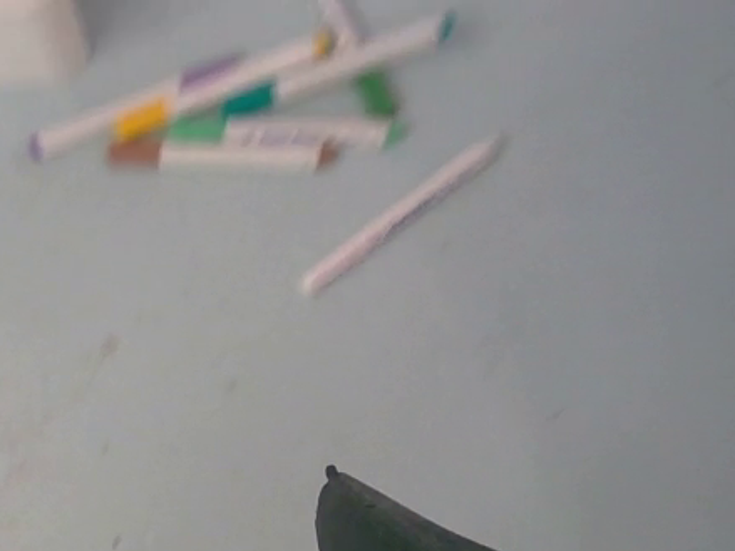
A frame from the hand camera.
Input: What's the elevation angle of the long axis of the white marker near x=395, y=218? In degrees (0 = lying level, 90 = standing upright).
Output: 1 degree.
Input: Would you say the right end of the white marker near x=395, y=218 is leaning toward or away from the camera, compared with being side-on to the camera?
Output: Away from the camera.
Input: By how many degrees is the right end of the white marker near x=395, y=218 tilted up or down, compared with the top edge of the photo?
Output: 37 degrees up.
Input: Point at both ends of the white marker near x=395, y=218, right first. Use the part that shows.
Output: x=503, y=136 and x=301, y=291
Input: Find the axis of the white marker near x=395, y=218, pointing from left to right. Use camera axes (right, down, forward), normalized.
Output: x=0.75, y=-0.59, z=0.31
